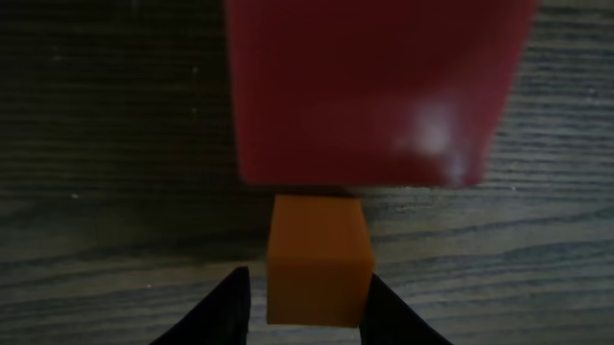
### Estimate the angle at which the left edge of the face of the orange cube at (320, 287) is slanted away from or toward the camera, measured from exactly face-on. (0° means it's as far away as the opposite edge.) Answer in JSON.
{"direction": "toward", "degrees": 3}

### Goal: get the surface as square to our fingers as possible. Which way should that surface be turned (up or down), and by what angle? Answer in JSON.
{"turn": "down", "degrees": 5}

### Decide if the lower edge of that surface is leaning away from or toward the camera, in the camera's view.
away

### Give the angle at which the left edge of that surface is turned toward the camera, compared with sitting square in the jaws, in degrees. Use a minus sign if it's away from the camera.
3

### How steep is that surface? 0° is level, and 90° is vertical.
6°

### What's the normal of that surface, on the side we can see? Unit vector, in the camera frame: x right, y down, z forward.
[0.01, 0.37, -0.93]

